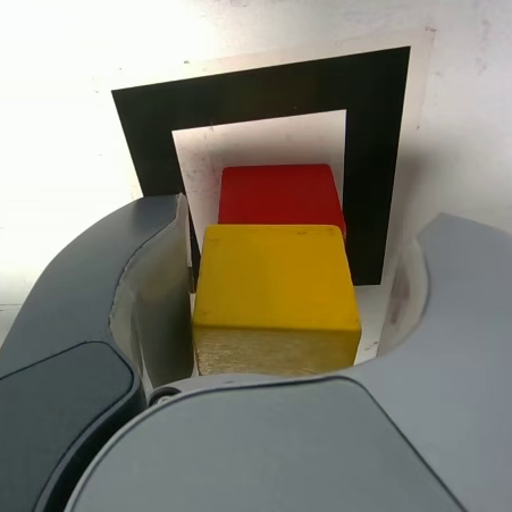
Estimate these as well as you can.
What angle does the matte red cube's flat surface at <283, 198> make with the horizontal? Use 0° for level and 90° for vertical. 89 degrees.
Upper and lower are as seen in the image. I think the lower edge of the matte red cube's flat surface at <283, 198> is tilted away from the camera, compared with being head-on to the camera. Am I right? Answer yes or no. No.
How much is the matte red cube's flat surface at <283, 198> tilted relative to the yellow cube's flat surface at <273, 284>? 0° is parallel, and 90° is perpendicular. 3 degrees.
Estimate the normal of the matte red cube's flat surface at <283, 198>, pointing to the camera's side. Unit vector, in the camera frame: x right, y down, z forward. x=-0.02, y=-0.72, z=-0.70
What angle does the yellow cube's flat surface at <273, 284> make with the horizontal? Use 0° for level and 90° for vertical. 86 degrees.
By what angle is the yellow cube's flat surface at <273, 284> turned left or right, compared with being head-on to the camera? 0 degrees.
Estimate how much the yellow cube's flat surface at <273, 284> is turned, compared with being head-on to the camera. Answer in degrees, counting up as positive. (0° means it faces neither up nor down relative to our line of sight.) 39
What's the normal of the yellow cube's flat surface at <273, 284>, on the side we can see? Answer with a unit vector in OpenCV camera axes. x=-0.02, y=-0.68, z=-0.74
